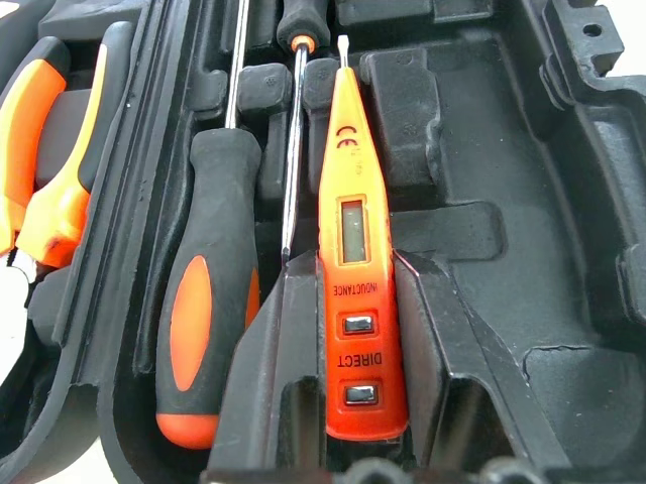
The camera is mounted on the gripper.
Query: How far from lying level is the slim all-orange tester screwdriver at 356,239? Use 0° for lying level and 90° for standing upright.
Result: 4°
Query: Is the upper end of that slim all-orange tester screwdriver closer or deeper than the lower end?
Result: deeper
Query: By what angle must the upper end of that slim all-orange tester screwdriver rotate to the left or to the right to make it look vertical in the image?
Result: turn it 4° to the right
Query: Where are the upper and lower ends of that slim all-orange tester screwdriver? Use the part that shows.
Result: 341,36 and 371,440
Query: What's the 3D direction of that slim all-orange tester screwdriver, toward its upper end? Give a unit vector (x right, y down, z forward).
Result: x=-0.02, y=-0.87, z=0.49
